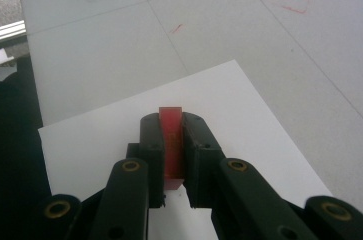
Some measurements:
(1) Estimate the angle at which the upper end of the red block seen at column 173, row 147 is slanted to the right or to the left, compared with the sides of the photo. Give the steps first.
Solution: Ends: upper column 173, row 107; lower column 174, row 189
Result: To the left by 1°
